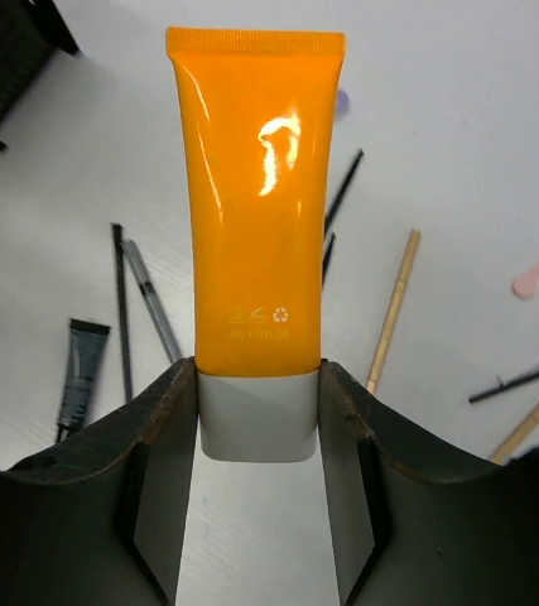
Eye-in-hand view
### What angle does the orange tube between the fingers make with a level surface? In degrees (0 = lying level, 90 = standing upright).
23 deg

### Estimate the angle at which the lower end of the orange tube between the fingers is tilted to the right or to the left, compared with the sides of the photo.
to the right by 1 deg

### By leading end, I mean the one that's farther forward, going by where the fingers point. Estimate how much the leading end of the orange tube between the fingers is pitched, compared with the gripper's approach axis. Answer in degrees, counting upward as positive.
51

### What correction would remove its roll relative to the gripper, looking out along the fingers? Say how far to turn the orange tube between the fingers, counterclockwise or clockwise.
turn it clockwise by 1 deg

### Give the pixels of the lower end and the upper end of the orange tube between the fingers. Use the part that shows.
263,377 and 254,26

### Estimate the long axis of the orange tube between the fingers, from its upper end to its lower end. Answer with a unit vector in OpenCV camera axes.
x=0.02, y=0.98, z=0.18

